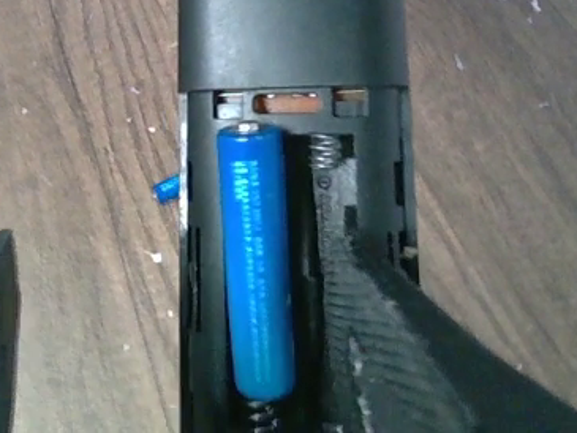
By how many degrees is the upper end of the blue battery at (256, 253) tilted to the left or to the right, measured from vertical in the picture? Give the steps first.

Ends: upper (247, 122); lower (265, 402)
Result: 4 degrees left

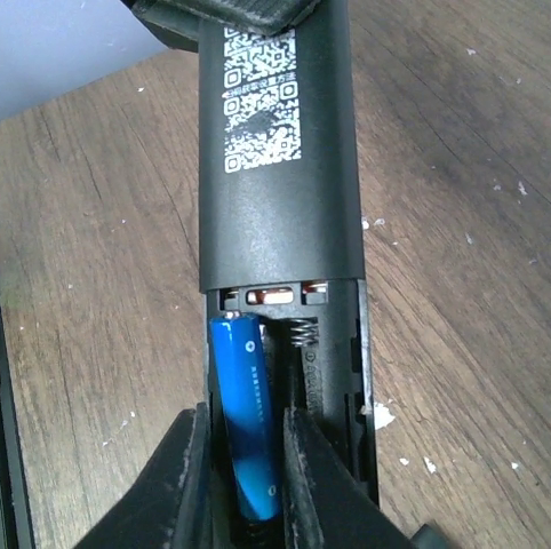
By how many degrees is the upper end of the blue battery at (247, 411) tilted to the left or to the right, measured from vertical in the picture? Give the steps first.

Ends: upper (233, 313); lower (263, 520)
Result: 8 degrees left

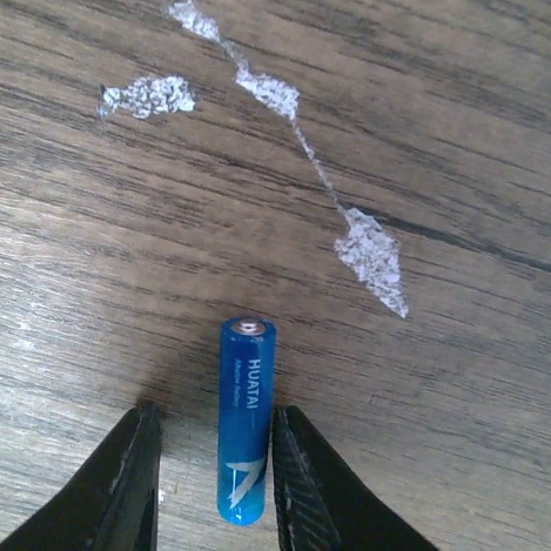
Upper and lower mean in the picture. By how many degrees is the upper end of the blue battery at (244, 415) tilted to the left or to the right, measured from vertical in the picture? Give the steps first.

Ends: upper (250, 317); lower (238, 524)
Result: 3 degrees right

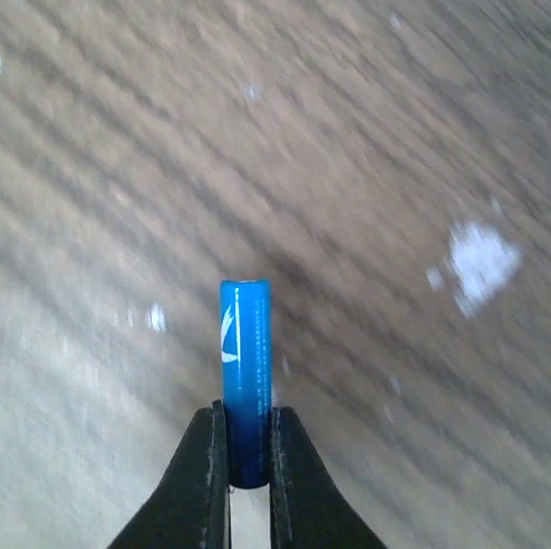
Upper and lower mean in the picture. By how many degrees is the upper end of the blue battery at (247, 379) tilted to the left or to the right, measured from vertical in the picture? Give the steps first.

Ends: upper (247, 280); lower (248, 488)
Result: 0 degrees

